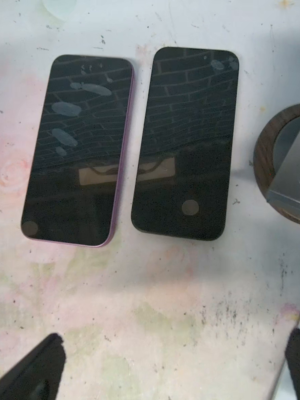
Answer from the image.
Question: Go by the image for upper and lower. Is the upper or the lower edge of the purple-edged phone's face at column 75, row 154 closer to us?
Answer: the lower edge

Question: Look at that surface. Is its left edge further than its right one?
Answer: yes

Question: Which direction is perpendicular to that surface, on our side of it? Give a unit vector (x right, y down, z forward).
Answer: (-0.13, -0.19, -0.97)

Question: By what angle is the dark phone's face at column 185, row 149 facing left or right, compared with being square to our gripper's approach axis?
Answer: left by 5 degrees

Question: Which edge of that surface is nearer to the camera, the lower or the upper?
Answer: the lower edge

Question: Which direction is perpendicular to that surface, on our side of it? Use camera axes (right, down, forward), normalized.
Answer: (-0.15, -0.20, -0.97)

